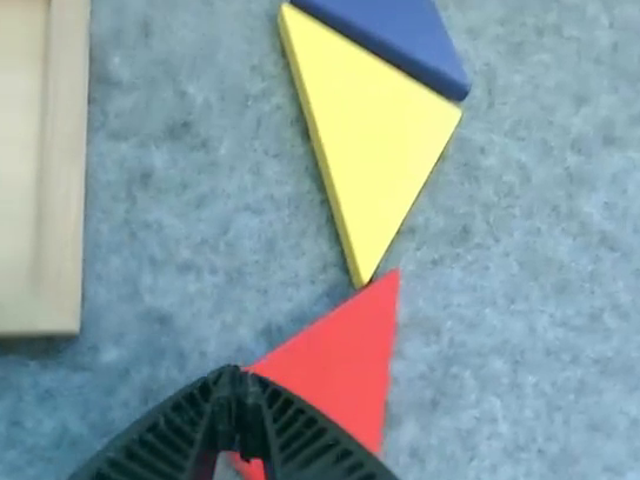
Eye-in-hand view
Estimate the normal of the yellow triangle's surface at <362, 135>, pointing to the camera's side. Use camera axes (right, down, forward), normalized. x=0.28, y=-0.34, z=-0.90
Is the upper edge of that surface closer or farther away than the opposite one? farther away
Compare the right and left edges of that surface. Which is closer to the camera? left
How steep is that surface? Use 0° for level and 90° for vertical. 3°
